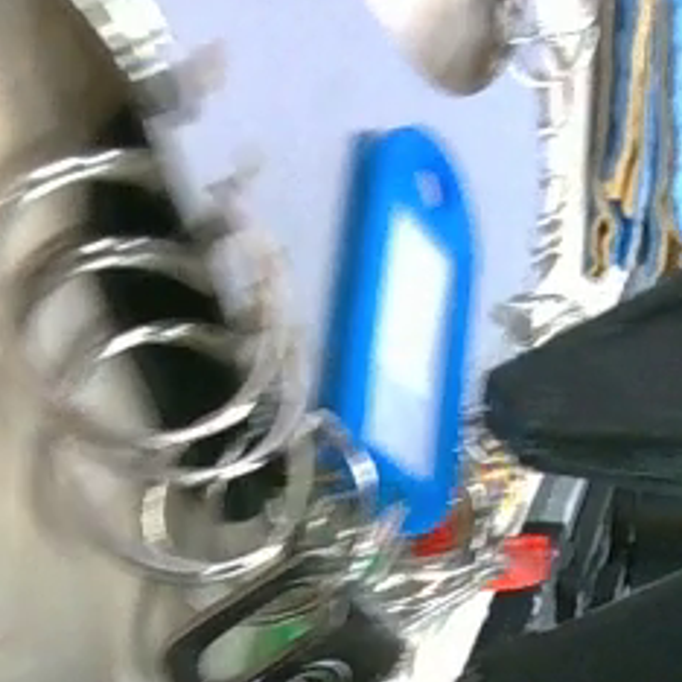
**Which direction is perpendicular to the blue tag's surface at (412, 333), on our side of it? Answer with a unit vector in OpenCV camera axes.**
(0.84, -0.17, -0.52)

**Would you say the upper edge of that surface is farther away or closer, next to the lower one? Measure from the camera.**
Farther away

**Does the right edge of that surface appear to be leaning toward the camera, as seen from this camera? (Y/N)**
N

